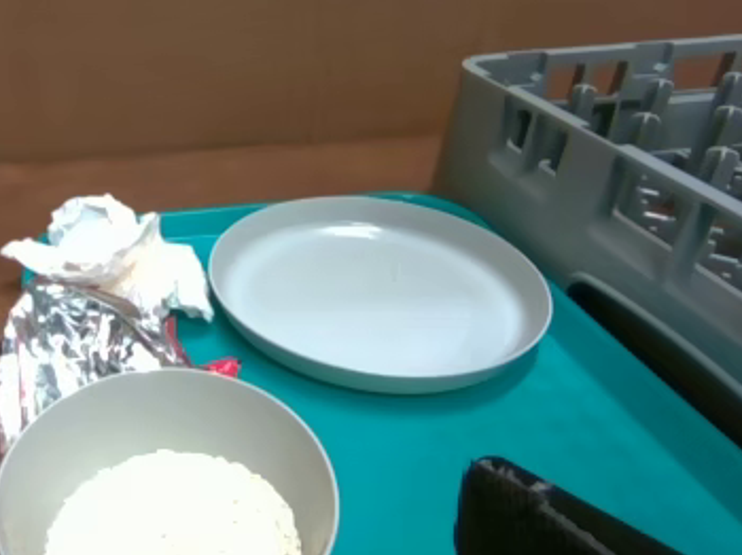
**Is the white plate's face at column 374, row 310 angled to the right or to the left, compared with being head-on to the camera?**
to the right

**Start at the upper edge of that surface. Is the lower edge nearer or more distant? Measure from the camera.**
nearer

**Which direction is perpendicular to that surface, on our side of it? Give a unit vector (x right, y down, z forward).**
[0.14, -0.82, -0.56]

